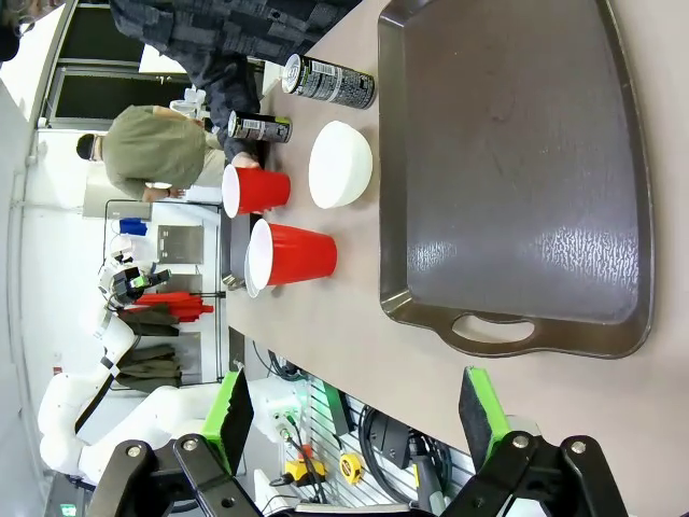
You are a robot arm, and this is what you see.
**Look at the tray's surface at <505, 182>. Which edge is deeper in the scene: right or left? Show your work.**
Normal (right, down, forward): [-0.86, -0.01, -0.51]
Result: The left edge.

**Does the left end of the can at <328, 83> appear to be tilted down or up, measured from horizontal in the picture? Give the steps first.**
Ends: left <282, 74>; right <374, 94>
Result: Up.

